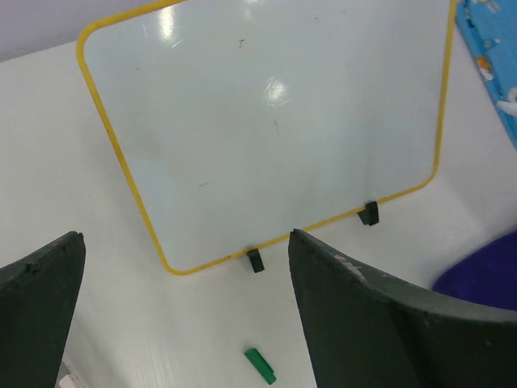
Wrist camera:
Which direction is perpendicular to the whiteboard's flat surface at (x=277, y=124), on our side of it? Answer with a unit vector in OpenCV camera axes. x=0.37, y=0.46, z=-0.81
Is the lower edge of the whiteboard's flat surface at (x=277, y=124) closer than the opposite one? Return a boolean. false
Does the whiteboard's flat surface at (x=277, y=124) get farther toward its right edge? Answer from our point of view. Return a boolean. true
